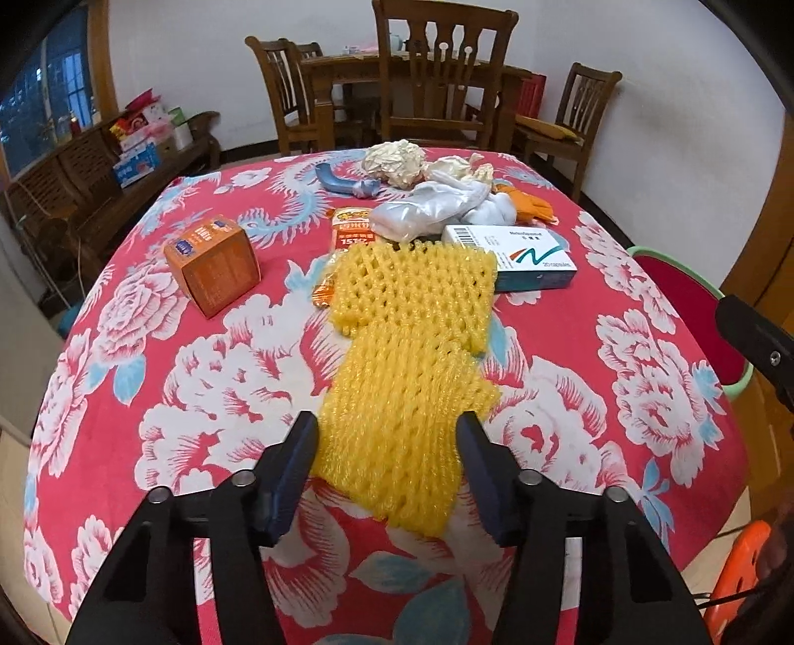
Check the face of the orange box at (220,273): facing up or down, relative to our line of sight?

Down.

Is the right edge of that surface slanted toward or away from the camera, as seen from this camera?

Away.

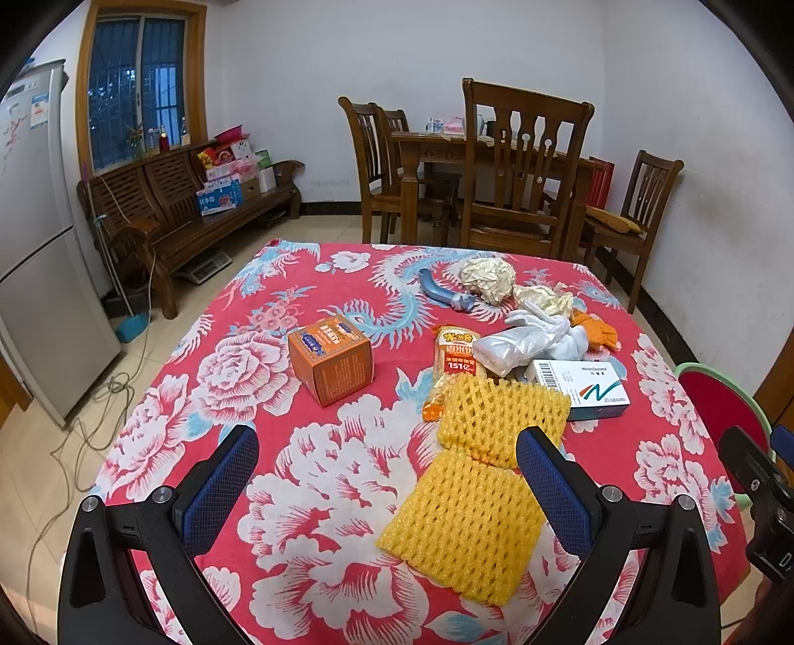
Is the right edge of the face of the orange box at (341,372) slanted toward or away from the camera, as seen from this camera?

Away.

